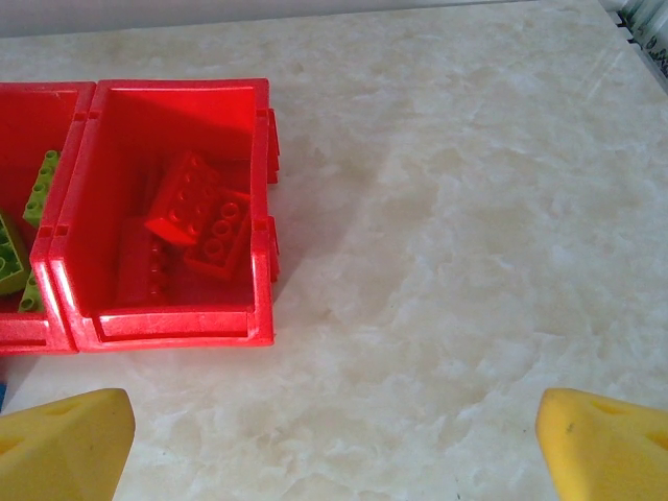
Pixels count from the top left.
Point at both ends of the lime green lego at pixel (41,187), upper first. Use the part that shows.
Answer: (54,150) and (28,225)
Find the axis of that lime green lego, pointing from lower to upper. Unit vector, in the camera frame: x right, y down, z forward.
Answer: (-0.04, -0.89, 0.45)
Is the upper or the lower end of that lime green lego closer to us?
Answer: Lower.
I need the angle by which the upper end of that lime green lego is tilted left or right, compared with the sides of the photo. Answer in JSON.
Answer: {"direction": "right", "degrees": 19}
